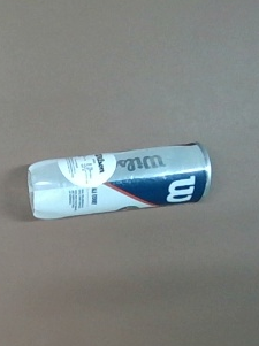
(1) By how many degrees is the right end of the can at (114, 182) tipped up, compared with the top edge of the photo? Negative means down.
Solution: 7
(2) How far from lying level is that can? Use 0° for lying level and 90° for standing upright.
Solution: 1 degree
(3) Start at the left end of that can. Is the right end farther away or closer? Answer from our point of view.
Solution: farther away
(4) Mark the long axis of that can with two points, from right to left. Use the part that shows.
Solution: (210, 170) and (29, 192)
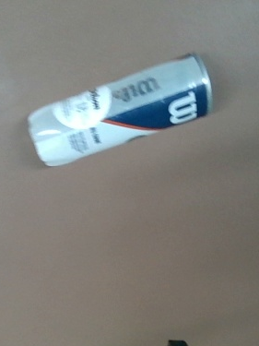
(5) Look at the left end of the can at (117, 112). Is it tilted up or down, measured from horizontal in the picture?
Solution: down
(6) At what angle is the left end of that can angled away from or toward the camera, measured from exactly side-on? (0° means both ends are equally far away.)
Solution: 4 degrees toward
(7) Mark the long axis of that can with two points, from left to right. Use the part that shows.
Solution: (34, 145) and (209, 77)
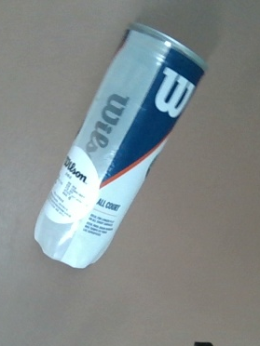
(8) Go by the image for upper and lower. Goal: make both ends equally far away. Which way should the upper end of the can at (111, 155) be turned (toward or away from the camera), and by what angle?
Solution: turn it 9 degrees away from the camera
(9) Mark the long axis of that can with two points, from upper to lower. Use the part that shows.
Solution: (173, 38) and (55, 259)
